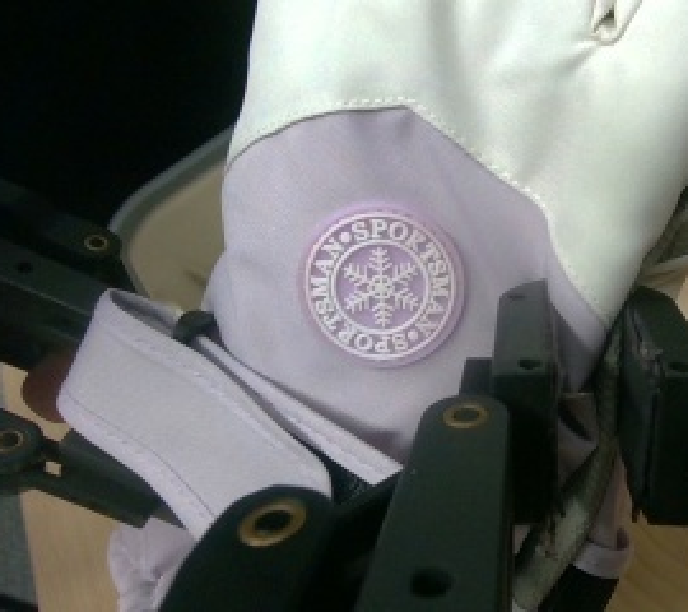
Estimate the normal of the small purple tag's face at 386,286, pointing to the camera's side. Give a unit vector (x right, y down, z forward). x=-0.28, y=0.12, z=-0.95
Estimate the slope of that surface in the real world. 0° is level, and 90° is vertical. 43°
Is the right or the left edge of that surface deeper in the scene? left
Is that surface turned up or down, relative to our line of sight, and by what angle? 5° down
